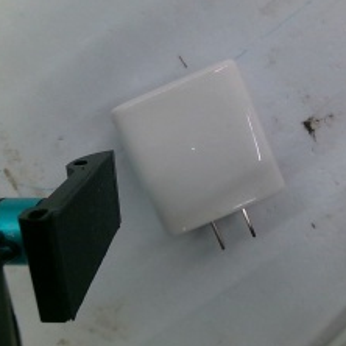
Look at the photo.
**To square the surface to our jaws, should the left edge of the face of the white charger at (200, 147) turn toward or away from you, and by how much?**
Turn it 1° away from me.

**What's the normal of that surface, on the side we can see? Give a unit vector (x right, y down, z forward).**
[-0.09, 0.15, -0.99]

